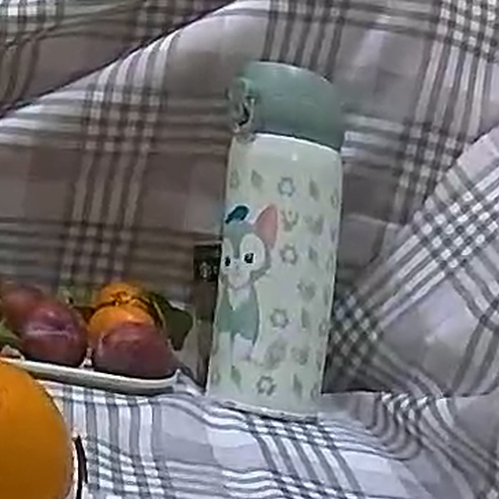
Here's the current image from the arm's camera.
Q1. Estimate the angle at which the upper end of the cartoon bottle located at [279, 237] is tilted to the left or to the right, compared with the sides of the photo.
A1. 4° to the right.

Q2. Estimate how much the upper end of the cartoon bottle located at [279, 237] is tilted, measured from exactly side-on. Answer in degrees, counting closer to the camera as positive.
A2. -5

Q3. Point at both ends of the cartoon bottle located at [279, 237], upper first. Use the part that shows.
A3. [286, 65] and [263, 411]

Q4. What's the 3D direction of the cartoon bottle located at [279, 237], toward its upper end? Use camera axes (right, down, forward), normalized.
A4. [0.11, -0.99, 0.07]

